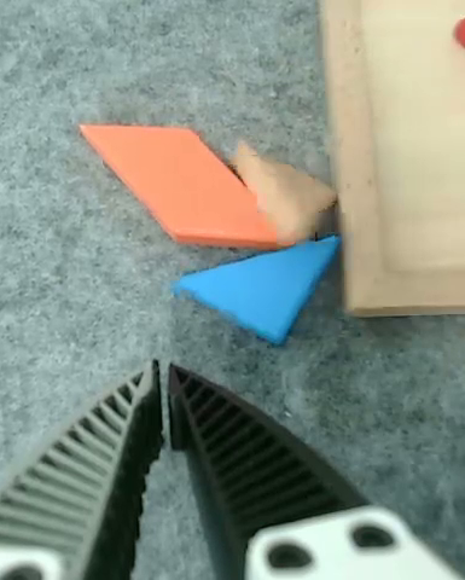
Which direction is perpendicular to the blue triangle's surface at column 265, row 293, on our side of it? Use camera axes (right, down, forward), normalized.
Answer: x=-0.05, y=-0.28, z=-0.96
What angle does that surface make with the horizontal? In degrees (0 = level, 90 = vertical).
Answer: 2 degrees
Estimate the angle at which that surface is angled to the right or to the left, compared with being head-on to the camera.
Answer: 0 degrees
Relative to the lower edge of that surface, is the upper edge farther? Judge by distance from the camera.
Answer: yes
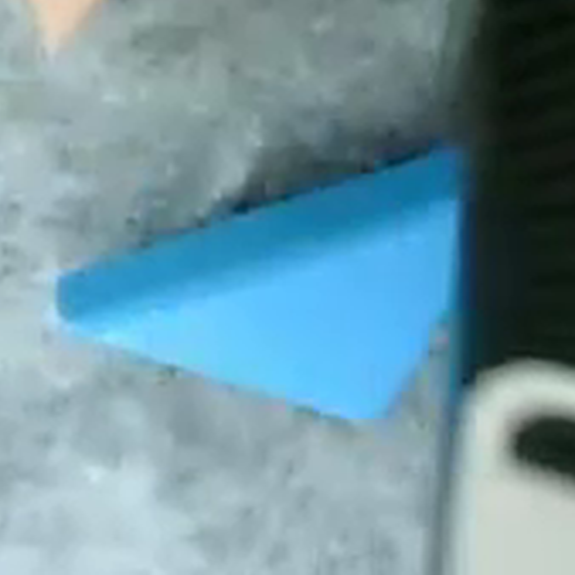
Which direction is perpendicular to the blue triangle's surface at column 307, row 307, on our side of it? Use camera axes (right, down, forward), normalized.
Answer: x=0.16, y=0.68, z=-0.71
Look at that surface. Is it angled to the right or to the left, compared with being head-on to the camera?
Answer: to the right
